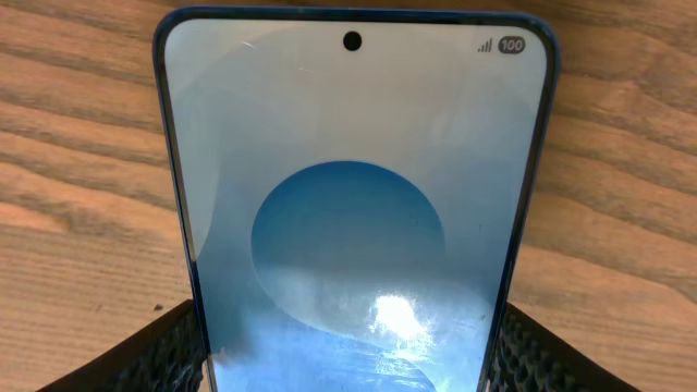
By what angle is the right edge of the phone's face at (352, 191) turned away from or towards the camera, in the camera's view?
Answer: 2 deg towards
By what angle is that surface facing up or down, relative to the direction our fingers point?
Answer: 6 deg up
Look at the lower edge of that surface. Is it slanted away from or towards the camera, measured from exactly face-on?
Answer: away
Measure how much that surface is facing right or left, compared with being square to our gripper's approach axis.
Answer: 2 deg left
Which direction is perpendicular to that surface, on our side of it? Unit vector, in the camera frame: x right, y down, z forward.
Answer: [-0.05, 0.35, -0.94]
